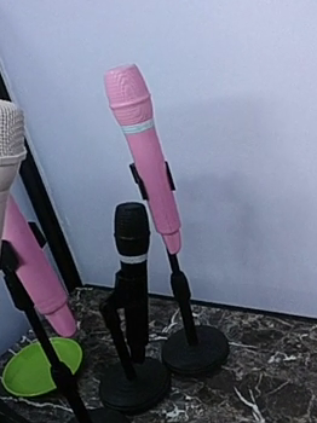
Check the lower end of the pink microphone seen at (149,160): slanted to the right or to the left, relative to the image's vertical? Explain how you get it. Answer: Ends: lower (176,254); upper (118,67)
Result: Right.
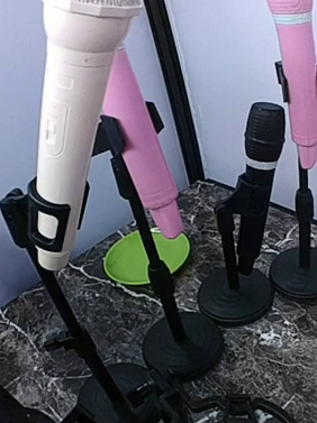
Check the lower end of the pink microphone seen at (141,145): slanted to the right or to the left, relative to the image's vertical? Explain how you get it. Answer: Ends: lower (174,238); upper (106,53)
Result: Right.
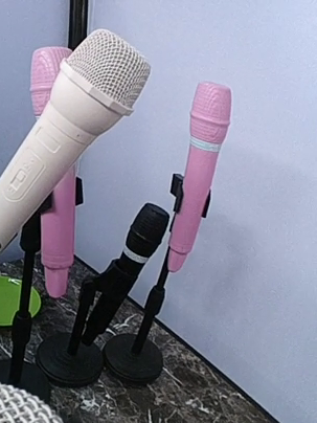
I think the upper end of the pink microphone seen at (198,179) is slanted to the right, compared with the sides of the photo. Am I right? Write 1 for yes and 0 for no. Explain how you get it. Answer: Ends: upper (216,83); lower (171,271)
Result: 1
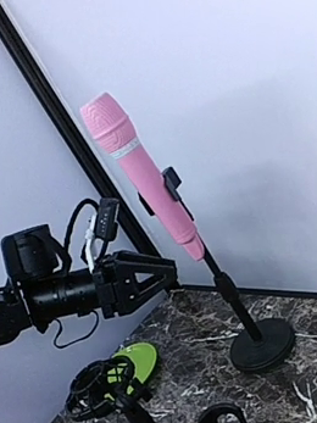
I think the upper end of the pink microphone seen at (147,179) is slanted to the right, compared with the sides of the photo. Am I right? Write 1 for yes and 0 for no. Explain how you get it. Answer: Ends: upper (91,100); lower (203,258)
Result: 0
